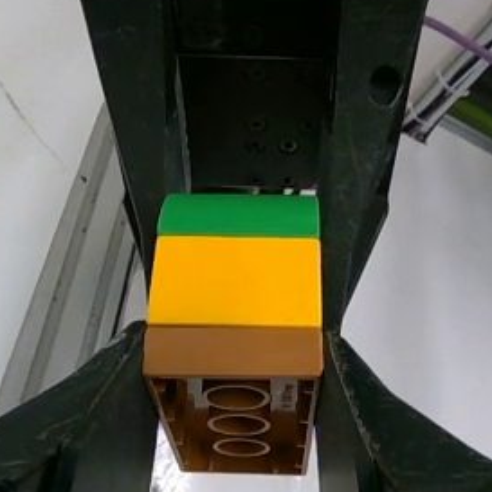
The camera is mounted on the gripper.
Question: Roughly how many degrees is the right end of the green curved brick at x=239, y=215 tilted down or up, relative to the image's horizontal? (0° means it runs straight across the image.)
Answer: 1 degree down

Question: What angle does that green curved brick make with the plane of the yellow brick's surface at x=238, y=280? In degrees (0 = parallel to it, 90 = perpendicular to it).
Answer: 1 degree

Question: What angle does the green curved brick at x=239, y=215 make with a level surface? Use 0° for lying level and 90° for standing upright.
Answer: 28 degrees

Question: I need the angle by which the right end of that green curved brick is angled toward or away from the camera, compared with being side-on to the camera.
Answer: 2 degrees toward

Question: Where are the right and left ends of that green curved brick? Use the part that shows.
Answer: x=318, y=217 and x=159, y=214

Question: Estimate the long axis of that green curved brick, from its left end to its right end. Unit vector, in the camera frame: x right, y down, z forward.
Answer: x=1.00, y=0.02, z=-0.03

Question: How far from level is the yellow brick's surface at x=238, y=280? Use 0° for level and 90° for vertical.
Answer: 30 degrees

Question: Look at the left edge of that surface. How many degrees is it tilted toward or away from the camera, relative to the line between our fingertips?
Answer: 1 degree away

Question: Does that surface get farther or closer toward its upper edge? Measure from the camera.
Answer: farther

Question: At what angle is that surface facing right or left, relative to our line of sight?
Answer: 3 degrees left

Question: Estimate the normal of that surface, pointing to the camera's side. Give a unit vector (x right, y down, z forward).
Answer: x=-0.04, y=-0.59, z=-0.80

